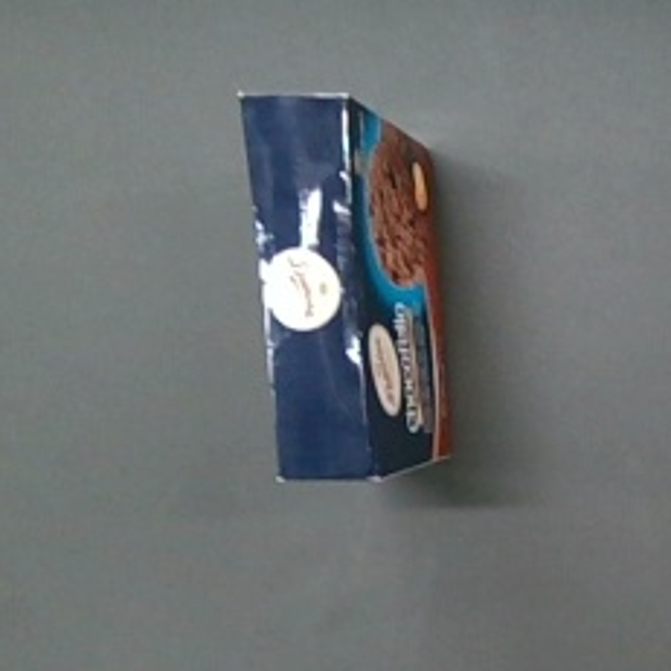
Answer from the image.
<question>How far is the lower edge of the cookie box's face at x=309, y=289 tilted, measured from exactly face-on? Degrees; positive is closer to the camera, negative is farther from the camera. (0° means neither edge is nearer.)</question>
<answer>2</answer>
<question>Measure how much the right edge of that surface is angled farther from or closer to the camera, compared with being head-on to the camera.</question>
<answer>Closer to the camera by 11 deg</answer>
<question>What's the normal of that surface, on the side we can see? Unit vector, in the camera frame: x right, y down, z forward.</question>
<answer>(-0.18, 0.00, -0.98)</answer>
